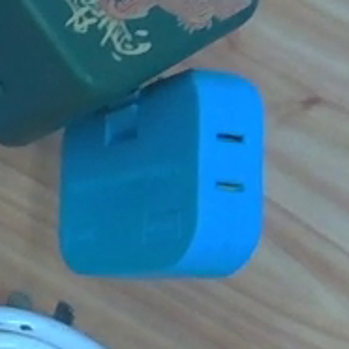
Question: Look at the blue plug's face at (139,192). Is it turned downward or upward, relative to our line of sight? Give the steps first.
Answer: Normal (right, down, forward): [-0.81, -0.10, -0.58]
Result: Upward

